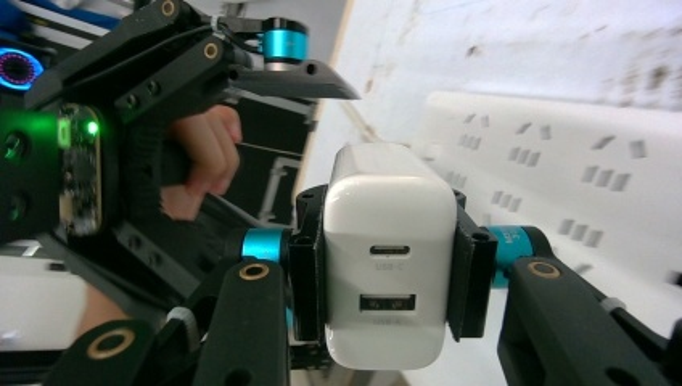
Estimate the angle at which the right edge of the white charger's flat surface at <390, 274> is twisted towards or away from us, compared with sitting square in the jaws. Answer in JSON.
{"direction": "towards", "degrees": 1}
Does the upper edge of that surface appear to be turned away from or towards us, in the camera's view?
Towards
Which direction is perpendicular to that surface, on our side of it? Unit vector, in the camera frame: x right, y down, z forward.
[-0.01, 0.26, -0.96]
